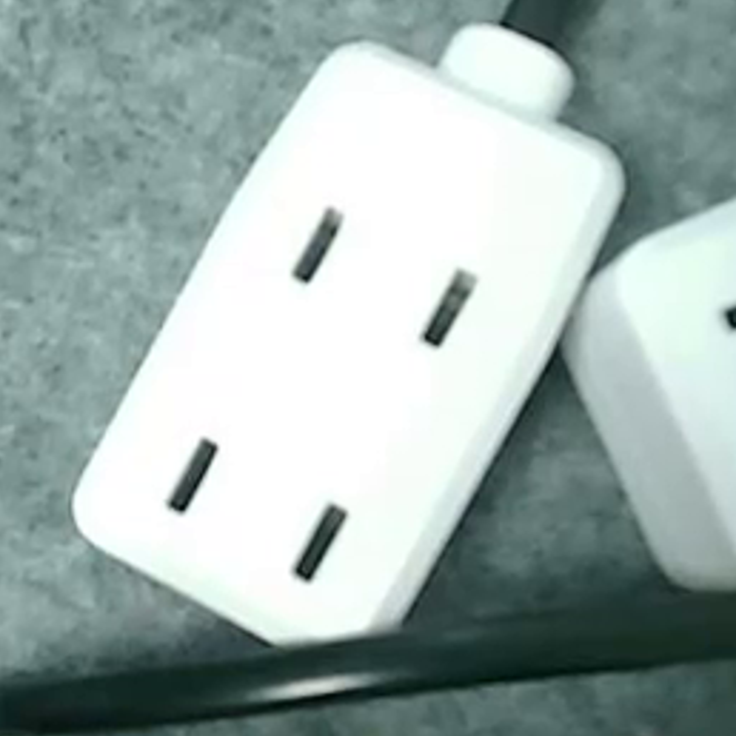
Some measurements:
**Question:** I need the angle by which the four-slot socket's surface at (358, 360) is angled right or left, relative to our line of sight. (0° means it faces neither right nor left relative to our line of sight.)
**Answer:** right by 2 deg

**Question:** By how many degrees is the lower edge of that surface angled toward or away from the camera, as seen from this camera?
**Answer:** toward by 11 deg

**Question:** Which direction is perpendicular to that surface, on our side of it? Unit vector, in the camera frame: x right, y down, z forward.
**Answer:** [0.04, -0.18, -0.98]

